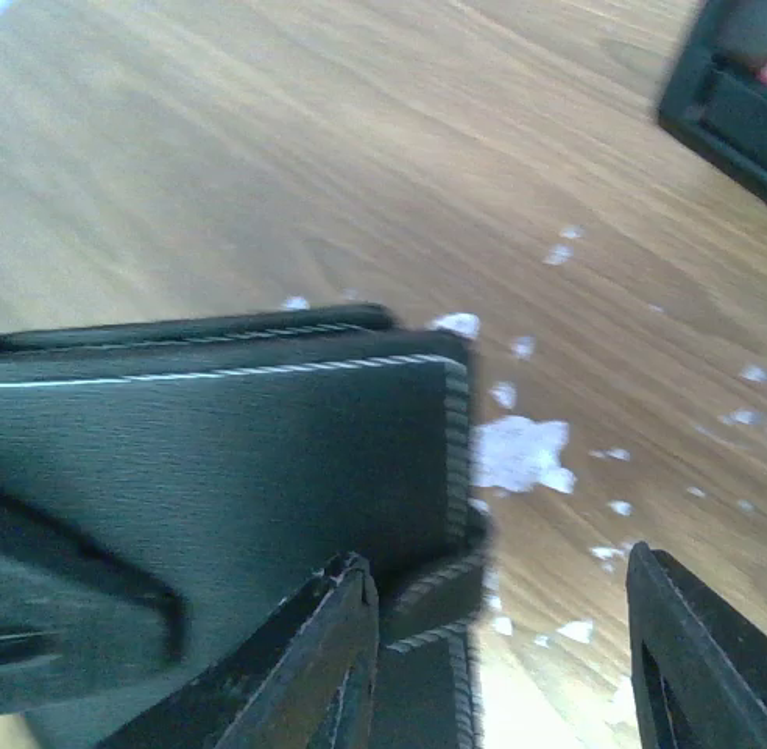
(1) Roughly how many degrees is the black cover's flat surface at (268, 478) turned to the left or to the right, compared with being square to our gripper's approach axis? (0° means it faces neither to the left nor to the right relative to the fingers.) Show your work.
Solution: Normal (right, down, forward): (-0.15, 0.38, -0.91)
Fingers: (0.17, -0.44, 0.88)
Result: Right by 1 degree
